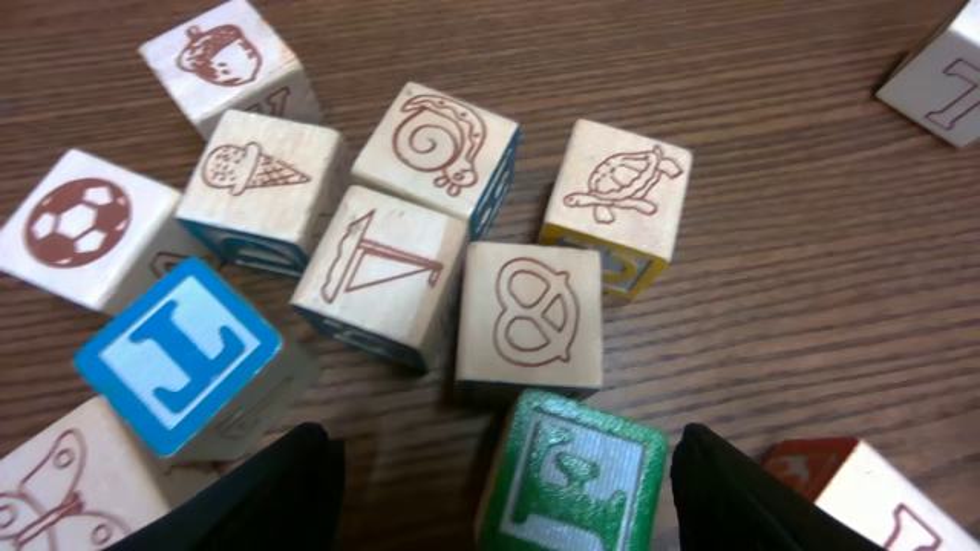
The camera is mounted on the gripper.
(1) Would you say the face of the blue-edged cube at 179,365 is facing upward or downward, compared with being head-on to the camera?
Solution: up
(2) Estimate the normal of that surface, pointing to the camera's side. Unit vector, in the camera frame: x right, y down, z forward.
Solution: x=0.07, y=-0.34, z=-0.94
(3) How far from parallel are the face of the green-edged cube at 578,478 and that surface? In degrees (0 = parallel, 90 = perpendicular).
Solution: 3 degrees
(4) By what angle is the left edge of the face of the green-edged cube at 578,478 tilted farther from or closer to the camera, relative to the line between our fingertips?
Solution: 1 degree closer
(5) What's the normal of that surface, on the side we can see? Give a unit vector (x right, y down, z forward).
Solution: x=0.02, y=-0.35, z=-0.94
